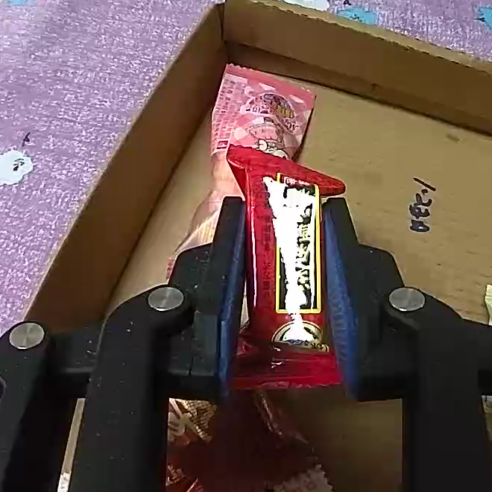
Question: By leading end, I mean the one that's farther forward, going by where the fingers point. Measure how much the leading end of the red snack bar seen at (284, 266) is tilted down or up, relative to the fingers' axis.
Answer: 42° up

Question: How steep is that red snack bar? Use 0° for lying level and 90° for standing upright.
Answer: 4°

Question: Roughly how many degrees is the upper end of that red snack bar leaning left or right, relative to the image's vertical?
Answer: 1° left

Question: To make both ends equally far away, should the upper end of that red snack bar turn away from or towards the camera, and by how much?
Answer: Turn it 12° towards the camera

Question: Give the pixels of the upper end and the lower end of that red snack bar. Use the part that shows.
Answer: (282, 144) and (286, 387)

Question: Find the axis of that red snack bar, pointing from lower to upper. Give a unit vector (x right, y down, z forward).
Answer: x=0.01, y=-0.97, z=0.23

